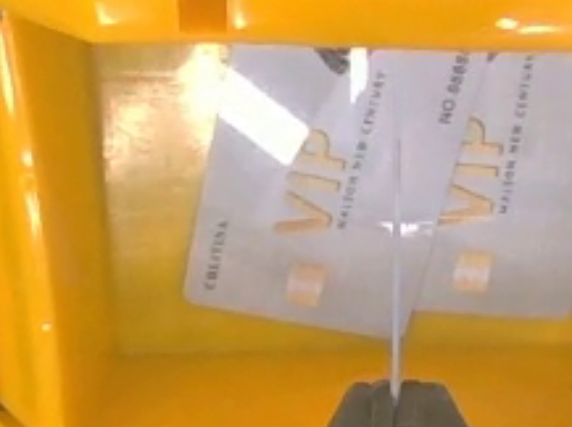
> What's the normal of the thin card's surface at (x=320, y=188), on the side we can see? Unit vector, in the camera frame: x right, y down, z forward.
x=-0.01, y=0.43, z=-0.90
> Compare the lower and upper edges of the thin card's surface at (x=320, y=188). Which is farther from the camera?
Lower.
